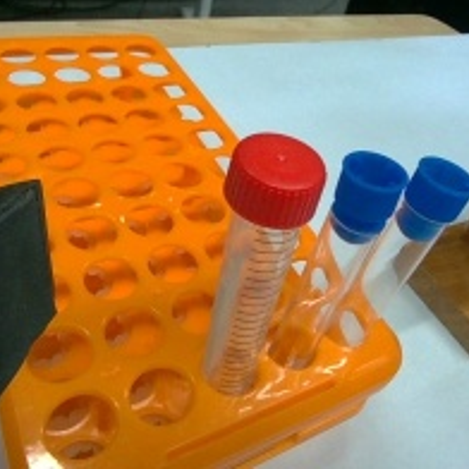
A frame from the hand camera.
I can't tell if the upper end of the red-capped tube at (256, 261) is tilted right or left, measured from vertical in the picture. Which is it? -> right
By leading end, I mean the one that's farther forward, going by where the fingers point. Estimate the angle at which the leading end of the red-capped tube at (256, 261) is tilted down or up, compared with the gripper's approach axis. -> 69° down
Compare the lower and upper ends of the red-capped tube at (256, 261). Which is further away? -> the lower end
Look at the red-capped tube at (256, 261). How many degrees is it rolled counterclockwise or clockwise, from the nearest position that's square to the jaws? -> 10° clockwise
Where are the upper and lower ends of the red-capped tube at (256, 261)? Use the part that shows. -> (288, 136) and (223, 394)
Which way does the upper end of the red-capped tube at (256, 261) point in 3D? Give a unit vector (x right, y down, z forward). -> [0.14, -0.71, -0.69]
